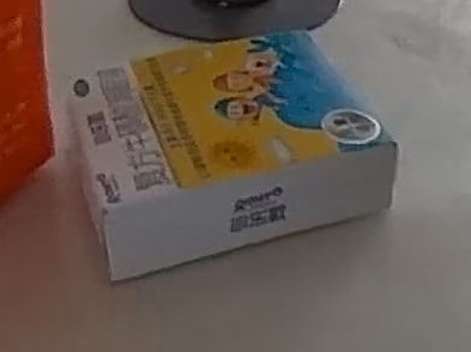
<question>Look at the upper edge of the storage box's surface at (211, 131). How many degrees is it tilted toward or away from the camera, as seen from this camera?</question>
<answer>away by 58°</answer>
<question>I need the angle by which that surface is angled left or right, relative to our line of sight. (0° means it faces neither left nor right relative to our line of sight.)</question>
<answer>left by 2°</answer>
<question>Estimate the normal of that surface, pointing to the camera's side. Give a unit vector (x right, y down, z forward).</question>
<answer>(-0.01, -0.82, -0.58)</answer>
